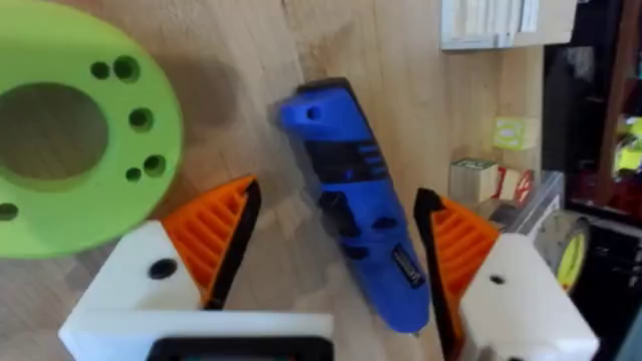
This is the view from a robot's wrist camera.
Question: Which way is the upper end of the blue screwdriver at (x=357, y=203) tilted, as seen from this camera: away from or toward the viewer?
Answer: toward

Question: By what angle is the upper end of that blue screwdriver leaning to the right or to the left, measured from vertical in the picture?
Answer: left by 24 deg

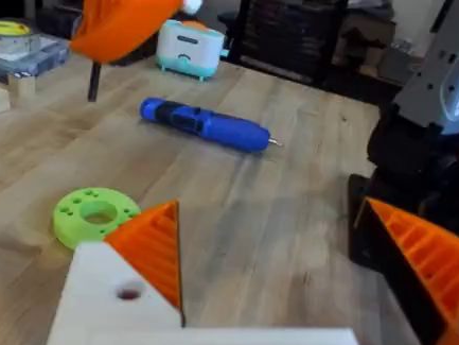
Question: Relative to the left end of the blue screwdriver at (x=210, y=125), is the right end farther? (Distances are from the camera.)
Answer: no

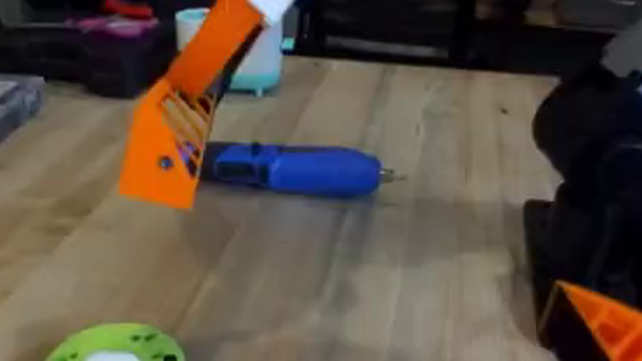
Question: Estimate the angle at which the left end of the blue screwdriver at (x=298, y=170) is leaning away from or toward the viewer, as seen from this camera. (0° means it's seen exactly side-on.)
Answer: away by 8 deg

